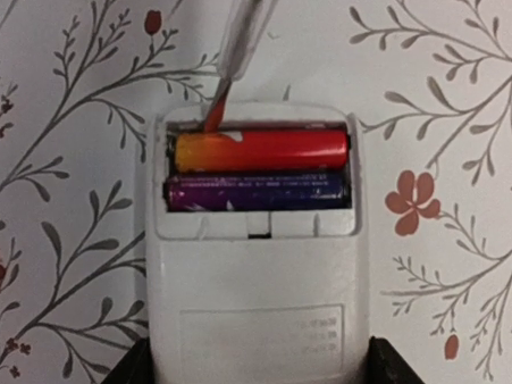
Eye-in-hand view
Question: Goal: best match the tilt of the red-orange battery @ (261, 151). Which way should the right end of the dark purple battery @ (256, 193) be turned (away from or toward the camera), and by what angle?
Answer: 0 deg

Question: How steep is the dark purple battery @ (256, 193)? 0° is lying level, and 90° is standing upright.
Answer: 1 deg

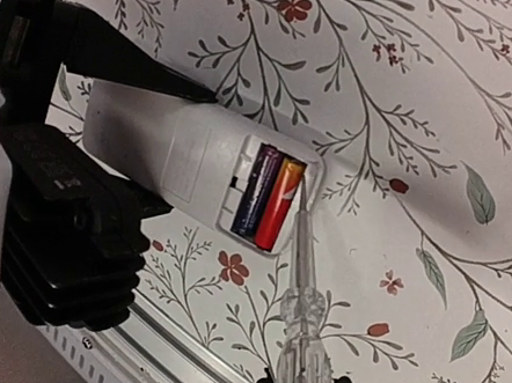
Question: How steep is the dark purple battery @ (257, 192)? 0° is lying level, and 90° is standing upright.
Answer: 0 deg

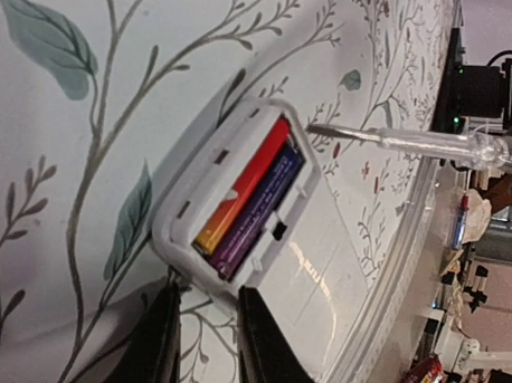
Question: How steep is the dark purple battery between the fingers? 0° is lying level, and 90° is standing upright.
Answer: 1 deg

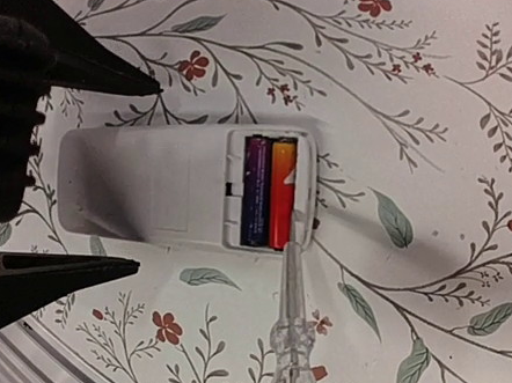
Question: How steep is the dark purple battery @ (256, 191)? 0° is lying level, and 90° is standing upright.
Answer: 1 deg

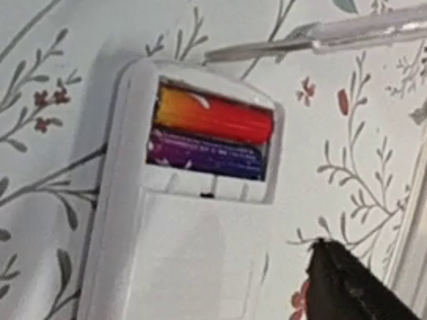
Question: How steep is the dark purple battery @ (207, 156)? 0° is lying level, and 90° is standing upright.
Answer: 0 deg

